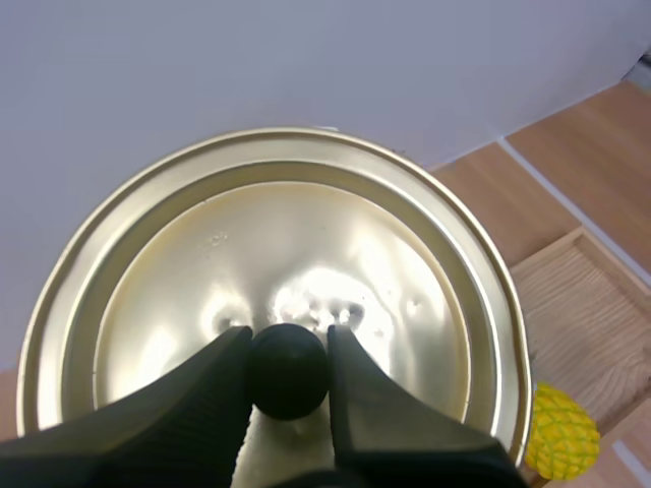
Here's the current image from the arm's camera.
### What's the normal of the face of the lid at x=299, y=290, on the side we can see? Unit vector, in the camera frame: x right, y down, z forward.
(0.04, -0.13, -0.99)

